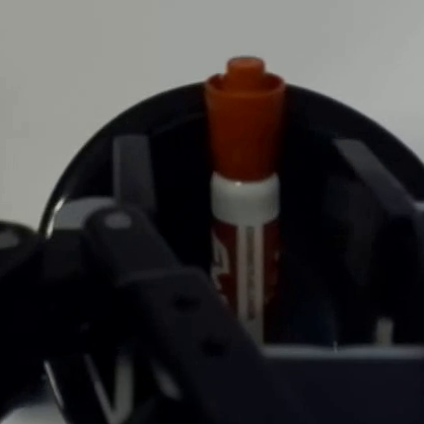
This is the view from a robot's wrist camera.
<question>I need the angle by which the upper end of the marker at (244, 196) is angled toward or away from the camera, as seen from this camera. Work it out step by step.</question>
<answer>Ends: upper (244, 57); lower (244, 341)
Axis, lower to upper (right, down, forward): (0.00, -0.91, -0.42)
Result: 24° toward.</answer>
